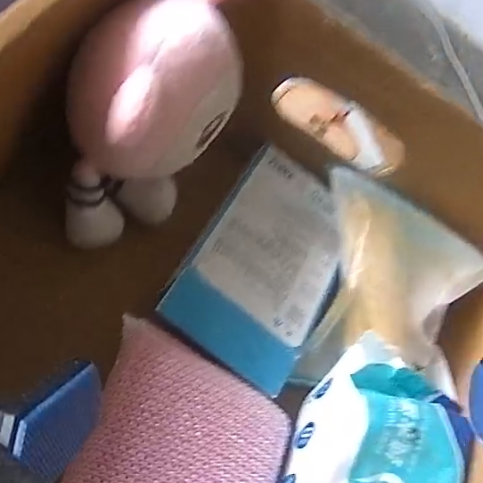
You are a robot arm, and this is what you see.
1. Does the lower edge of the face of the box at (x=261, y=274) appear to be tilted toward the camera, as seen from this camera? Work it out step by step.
Normal (right, down, forward): x=0.47, y=-0.46, z=-0.76
Result: Yes
